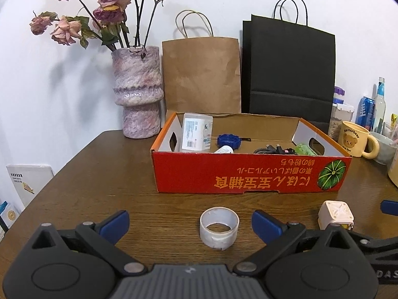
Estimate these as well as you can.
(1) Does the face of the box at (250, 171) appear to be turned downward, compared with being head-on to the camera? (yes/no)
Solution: yes
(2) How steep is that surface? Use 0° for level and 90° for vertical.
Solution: 87 degrees
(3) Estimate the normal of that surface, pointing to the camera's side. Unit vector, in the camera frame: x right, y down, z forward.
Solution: (-0.02, 0.47, -0.88)
